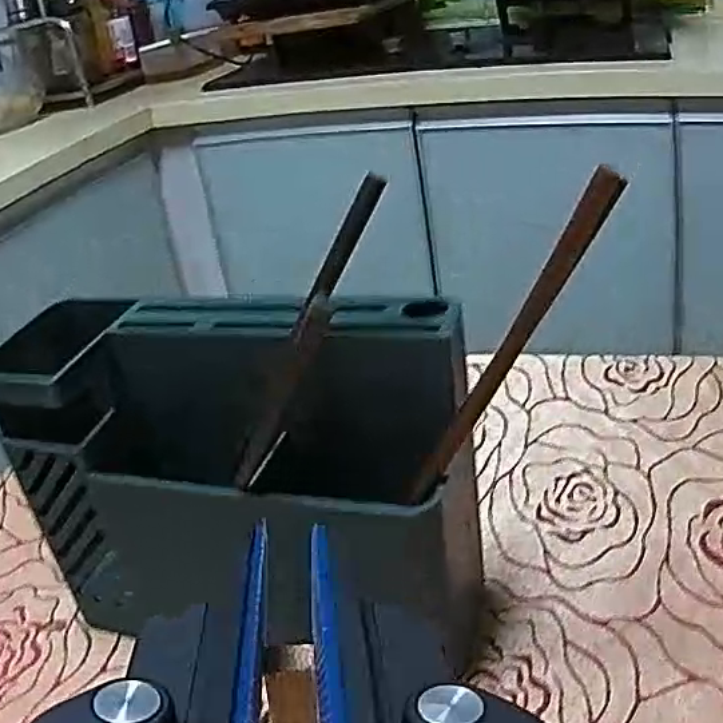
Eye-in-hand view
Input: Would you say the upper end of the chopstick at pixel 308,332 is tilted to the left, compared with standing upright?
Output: No
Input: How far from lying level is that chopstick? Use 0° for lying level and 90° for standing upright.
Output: 60°
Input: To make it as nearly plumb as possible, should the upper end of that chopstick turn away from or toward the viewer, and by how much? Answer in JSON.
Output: {"turn": "away", "degrees": 5}
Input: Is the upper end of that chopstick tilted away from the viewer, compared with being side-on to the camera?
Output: No
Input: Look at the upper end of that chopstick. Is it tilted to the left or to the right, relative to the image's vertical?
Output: Right
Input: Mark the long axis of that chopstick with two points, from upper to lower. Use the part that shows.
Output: 373,173 and 241,491
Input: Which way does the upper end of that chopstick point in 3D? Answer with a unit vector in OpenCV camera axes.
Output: x=0.37, y=-0.81, z=-0.45
